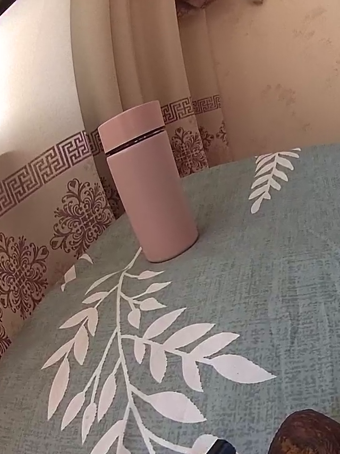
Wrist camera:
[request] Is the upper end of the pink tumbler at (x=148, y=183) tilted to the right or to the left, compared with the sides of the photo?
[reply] Left.
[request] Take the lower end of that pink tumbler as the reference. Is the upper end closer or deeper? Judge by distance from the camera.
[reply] Closer.
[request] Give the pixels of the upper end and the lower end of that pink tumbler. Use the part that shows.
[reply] (x=127, y=110) and (x=175, y=255)
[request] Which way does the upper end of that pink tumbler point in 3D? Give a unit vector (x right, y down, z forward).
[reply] (-0.38, -0.87, -0.31)
